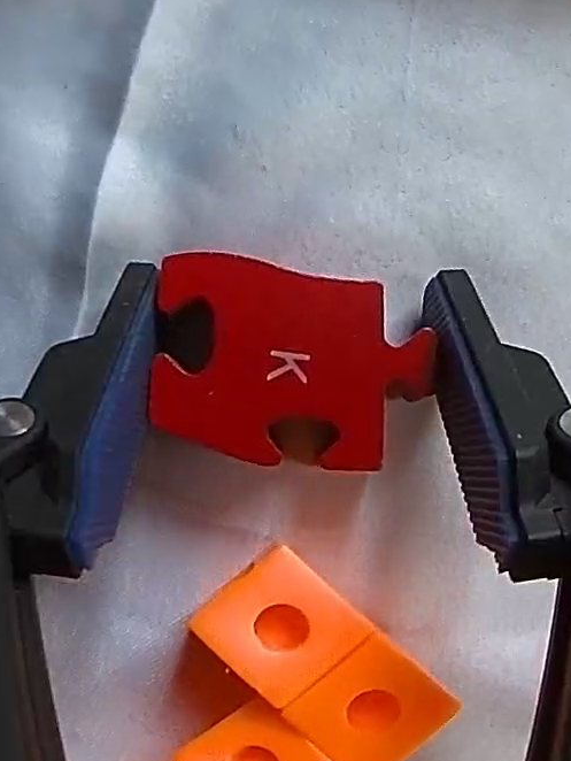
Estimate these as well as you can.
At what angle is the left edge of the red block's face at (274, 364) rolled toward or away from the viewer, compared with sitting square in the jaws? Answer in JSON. {"direction": "away", "degrees": 1}
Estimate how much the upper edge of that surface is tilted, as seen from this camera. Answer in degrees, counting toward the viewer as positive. -6
